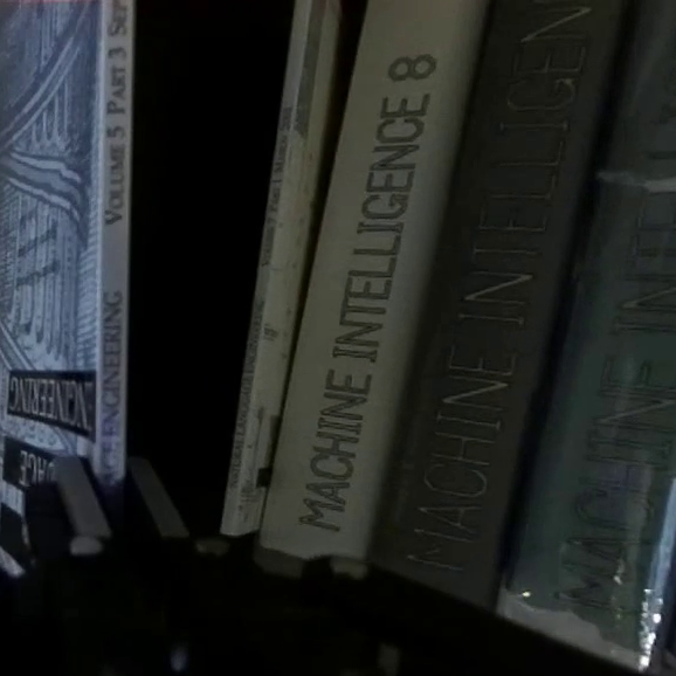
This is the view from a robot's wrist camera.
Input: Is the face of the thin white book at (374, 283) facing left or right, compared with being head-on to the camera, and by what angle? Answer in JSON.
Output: {"direction": "left", "degrees": 15}
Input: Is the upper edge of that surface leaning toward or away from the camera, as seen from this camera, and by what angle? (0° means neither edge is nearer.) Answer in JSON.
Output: {"direction": "away", "degrees": 11}
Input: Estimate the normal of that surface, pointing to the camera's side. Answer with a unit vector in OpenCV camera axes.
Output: (-0.28, -0.13, -0.95)
